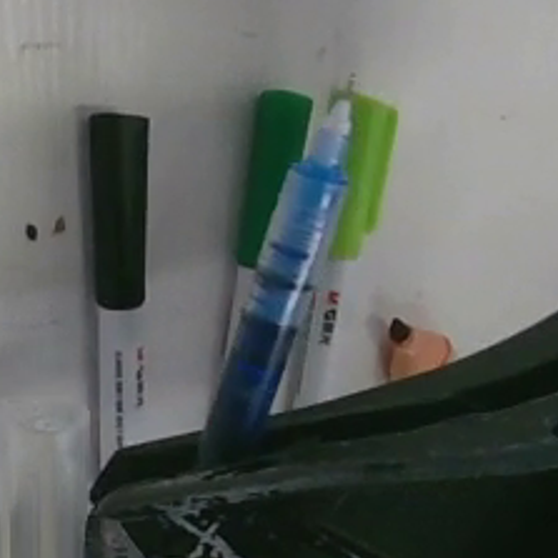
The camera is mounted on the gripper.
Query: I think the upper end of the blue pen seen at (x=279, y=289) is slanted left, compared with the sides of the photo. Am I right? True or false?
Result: false
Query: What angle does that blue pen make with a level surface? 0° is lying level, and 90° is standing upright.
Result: 7°
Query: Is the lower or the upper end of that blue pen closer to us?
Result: upper
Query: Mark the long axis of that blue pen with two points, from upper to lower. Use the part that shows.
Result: (x=341, y=97) and (x=221, y=469)
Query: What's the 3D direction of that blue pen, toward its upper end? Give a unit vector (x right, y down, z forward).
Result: [0.28, -0.93, -0.22]
